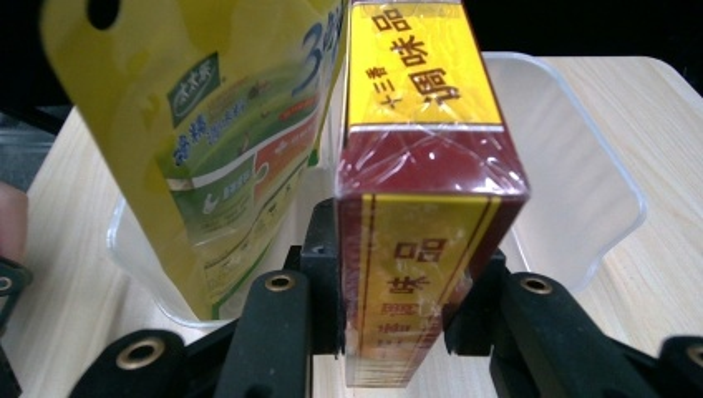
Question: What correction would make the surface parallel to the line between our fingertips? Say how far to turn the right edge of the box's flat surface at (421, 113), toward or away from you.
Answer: 0°

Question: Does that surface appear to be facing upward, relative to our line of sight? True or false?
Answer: true

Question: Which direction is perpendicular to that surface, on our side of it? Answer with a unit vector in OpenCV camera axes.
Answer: [0.01, -0.55, -0.84]

